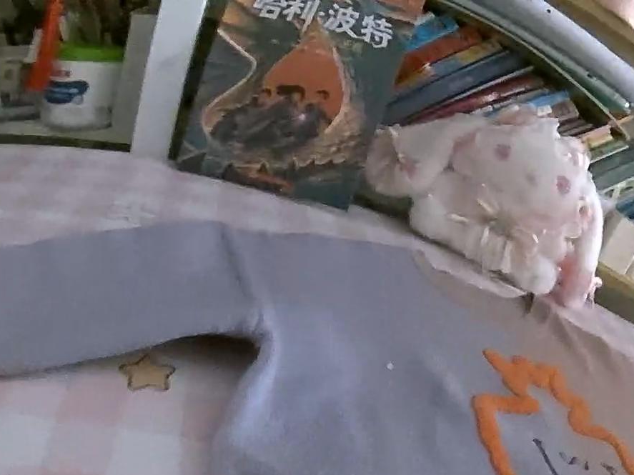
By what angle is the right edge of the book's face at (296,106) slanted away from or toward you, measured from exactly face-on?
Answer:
Toward by 5 degrees
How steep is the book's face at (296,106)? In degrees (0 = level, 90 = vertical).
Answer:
77 degrees
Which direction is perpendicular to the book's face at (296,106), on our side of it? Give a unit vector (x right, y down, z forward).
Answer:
[-0.05, 0.13, -0.99]
